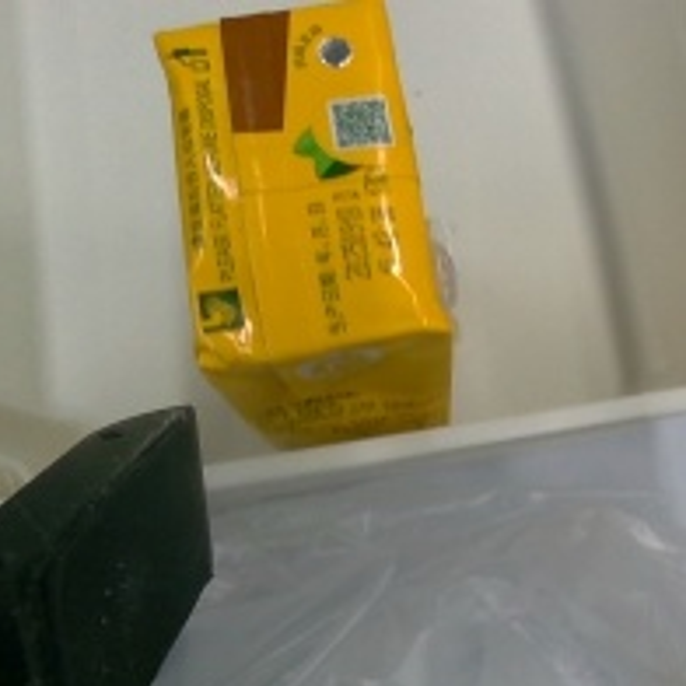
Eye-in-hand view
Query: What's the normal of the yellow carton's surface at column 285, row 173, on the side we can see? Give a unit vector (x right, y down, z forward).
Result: x=-0.15, y=-0.31, z=-0.94
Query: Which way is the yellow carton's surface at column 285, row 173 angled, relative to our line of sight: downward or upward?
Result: Up
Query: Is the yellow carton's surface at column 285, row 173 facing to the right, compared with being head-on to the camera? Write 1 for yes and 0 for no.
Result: 0
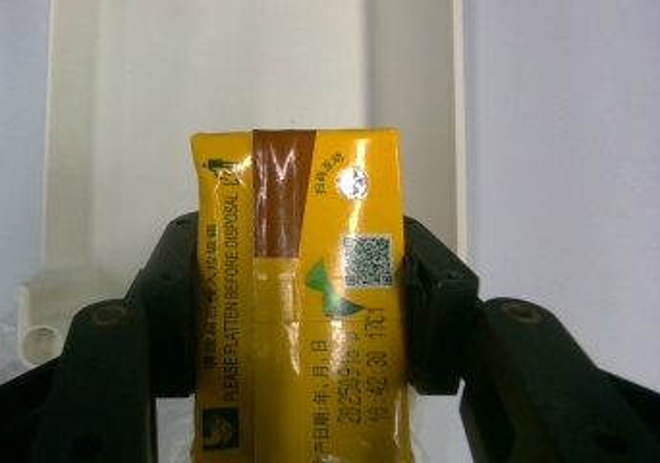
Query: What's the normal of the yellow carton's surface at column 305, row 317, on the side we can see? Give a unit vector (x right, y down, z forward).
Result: x=0.18, y=-0.03, z=-0.98
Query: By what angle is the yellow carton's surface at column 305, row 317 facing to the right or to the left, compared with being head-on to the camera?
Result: Right by 7 degrees
